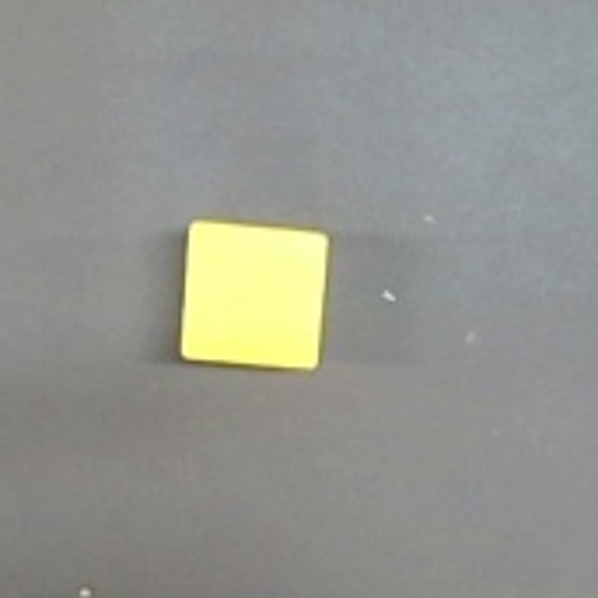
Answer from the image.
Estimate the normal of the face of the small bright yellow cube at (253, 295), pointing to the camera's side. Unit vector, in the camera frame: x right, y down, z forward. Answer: [-0.04, 0.07, -1.00]
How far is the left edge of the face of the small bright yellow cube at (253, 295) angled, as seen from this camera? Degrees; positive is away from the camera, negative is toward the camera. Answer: 4
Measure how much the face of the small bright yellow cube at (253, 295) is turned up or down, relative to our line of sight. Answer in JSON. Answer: {"direction": "down", "degrees": 4}
